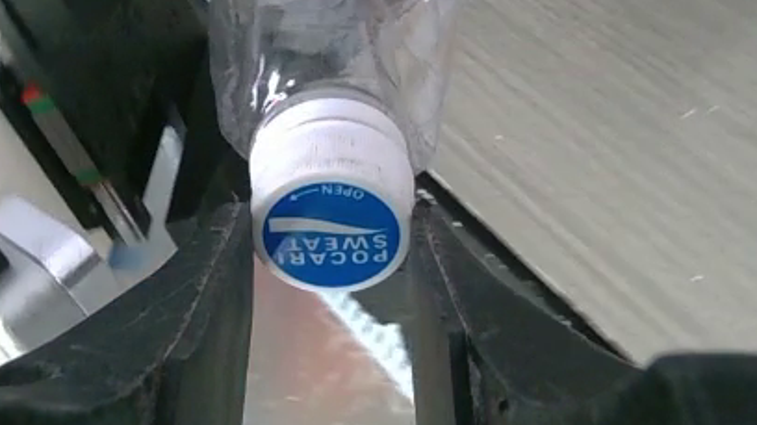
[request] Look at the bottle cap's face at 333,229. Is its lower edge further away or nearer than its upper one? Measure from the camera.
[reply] Further away.
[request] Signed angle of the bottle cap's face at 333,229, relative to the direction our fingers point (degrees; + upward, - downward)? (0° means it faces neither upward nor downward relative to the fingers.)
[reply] 20
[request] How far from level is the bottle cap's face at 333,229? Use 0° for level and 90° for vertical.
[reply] 48°.
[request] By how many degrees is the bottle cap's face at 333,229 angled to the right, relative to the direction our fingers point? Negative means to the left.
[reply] 1
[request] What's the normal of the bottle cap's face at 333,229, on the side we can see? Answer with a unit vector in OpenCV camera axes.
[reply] [0.04, 0.59, -0.81]
